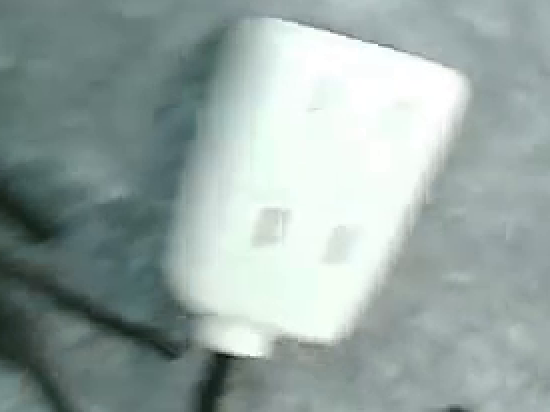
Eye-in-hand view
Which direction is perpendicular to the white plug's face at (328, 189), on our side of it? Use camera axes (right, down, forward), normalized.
(0.24, 0.34, -0.91)
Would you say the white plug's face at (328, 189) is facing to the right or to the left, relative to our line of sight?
To the right.
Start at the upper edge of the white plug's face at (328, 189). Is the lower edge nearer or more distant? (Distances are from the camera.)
More distant.
